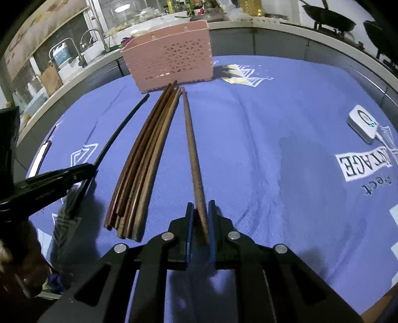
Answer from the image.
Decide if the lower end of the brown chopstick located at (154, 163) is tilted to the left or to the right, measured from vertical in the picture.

Left.

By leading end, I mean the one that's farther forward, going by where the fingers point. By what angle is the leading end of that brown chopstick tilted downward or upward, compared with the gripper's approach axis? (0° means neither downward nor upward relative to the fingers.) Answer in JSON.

{"direction": "up", "degrees": 45}

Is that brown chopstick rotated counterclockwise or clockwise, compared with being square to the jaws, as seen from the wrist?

CW.

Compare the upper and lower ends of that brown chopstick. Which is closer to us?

The lower end.

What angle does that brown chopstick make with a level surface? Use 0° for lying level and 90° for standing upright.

1°.

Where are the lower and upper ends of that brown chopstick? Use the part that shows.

(135, 240) and (180, 87)

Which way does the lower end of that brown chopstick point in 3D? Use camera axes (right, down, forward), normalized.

x=-0.11, y=0.83, z=-0.54

